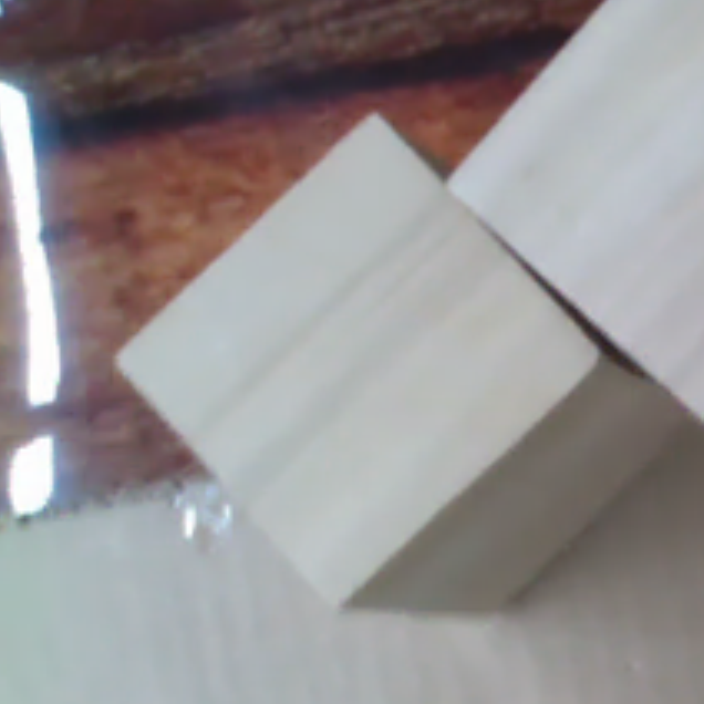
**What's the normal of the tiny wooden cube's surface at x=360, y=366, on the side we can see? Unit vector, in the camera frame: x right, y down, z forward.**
(-0.46, -0.18, -0.87)

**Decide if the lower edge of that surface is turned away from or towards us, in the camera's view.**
Towards.

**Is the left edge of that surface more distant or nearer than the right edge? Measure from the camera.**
More distant.

